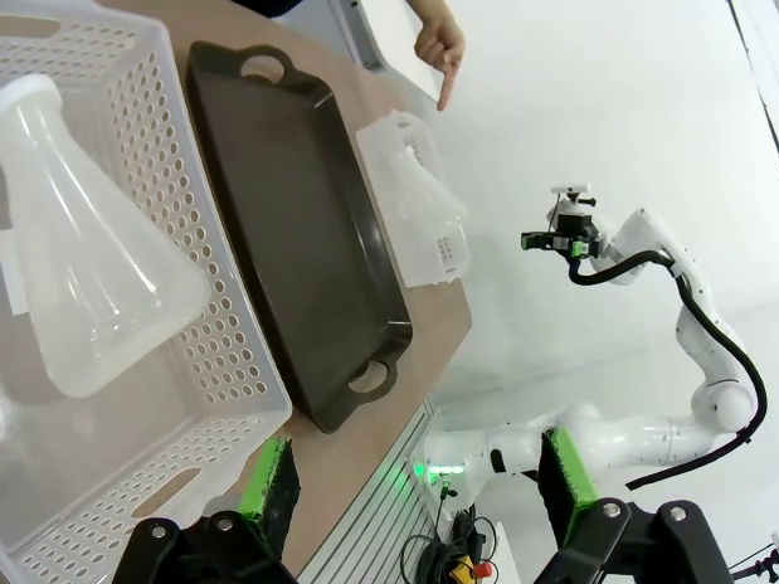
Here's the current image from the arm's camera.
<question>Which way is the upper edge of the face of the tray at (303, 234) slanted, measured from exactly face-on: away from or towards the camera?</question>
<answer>Away</answer>
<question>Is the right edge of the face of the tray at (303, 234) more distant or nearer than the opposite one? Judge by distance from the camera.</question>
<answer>More distant</answer>
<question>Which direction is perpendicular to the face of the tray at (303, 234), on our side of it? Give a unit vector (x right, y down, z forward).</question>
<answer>(0.88, -0.25, -0.39)</answer>
